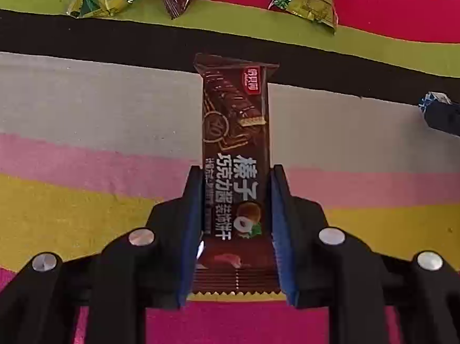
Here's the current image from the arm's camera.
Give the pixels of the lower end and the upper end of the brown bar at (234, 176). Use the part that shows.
(236, 297) and (233, 53)
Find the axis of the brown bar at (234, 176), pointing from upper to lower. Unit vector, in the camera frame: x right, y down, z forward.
(0.01, 0.98, -0.17)
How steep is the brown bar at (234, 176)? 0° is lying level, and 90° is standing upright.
18 deg
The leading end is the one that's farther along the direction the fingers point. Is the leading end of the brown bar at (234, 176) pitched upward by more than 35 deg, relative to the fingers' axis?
Yes
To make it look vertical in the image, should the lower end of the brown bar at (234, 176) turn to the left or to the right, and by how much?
Turn it 1 deg left
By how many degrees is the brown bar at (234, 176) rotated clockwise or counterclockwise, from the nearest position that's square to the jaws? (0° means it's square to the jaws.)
1 deg CCW
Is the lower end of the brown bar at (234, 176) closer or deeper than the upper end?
Closer
